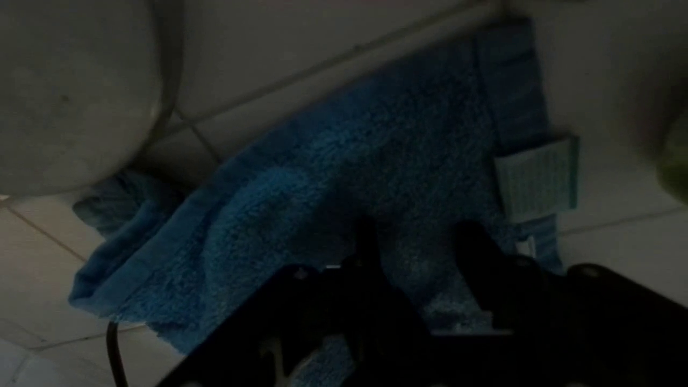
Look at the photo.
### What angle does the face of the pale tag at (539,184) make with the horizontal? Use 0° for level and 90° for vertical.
10 degrees

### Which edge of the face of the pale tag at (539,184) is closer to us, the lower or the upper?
upper

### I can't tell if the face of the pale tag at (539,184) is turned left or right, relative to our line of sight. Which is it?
right

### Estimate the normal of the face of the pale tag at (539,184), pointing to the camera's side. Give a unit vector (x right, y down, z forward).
(0.07, 0.59, -0.80)

